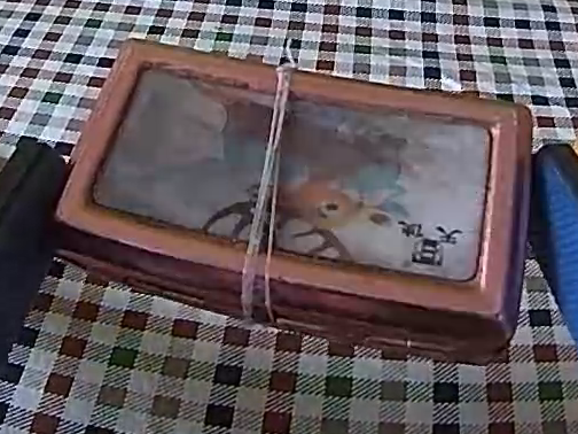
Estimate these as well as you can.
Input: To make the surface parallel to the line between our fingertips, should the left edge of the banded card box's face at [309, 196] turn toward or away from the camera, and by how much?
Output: Turn it 1° toward the camera
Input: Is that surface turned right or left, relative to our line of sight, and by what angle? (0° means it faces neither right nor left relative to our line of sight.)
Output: 0°
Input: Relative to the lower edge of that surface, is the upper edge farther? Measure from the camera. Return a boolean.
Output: True
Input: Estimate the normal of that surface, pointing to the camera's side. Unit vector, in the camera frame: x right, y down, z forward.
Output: [-0.02, -0.40, -0.92]
